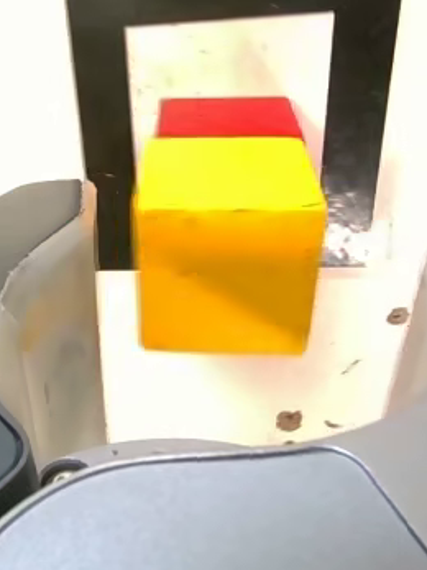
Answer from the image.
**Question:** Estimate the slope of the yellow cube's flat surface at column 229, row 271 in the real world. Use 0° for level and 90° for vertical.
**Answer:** 2°

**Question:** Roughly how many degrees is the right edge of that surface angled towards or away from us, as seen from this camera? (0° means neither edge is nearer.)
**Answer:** away by 3°

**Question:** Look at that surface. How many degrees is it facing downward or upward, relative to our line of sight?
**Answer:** down by 32°

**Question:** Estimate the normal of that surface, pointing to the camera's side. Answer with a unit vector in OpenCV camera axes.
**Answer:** (0.02, 0.54, -0.84)

